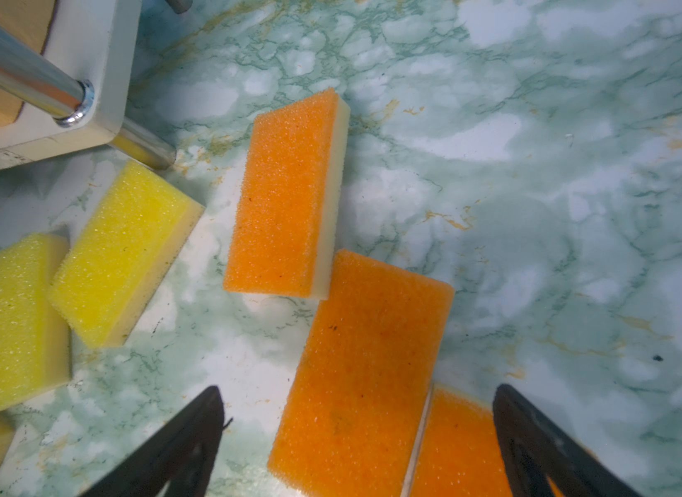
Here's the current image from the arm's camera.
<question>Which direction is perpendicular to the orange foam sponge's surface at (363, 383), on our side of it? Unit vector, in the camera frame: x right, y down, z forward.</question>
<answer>(-0.32, -0.20, -0.93)</answer>
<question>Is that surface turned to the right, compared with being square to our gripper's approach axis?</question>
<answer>No</answer>
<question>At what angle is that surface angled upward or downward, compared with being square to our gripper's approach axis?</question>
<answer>41° up</answer>
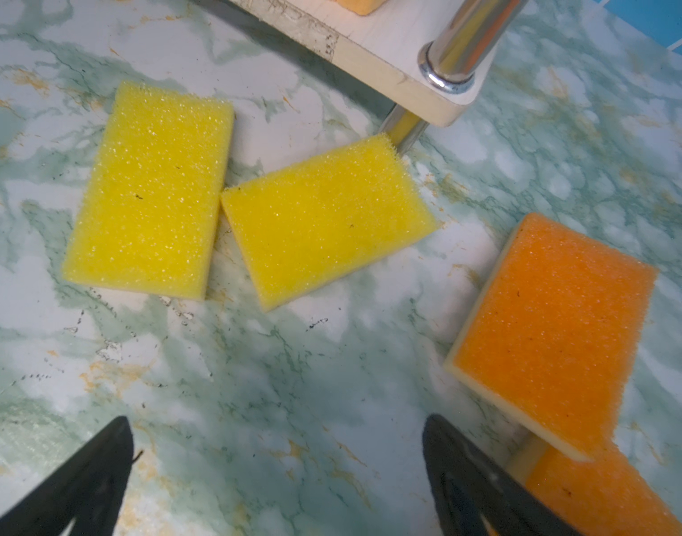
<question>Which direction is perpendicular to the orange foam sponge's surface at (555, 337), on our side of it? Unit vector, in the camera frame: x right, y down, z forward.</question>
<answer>(0.10, -0.45, -0.89)</answer>
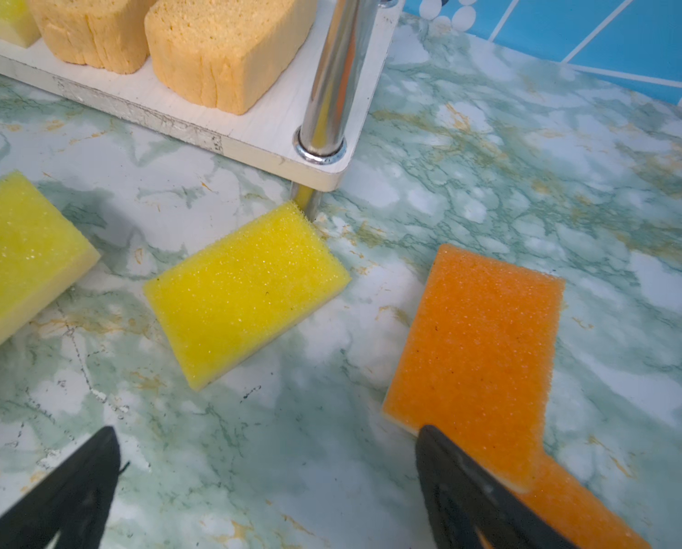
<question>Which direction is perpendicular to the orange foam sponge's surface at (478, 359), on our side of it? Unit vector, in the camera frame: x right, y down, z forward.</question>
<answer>(-0.01, -0.53, -0.85)</answer>
